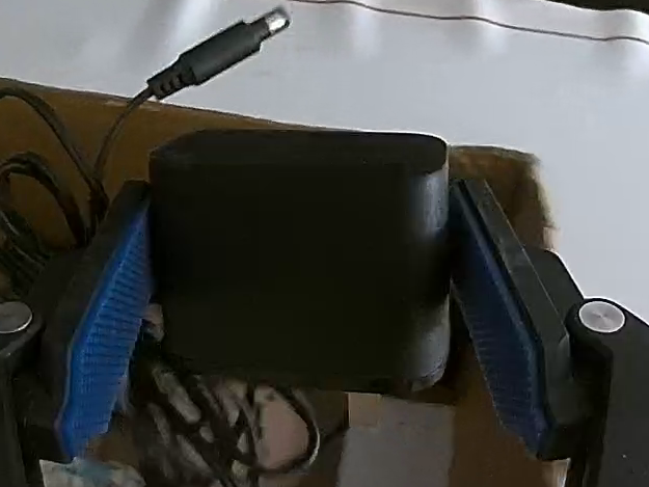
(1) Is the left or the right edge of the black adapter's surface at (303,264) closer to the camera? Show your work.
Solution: Normal (right, down, forward): (-0.14, 0.34, -0.93)
Result: the right edge
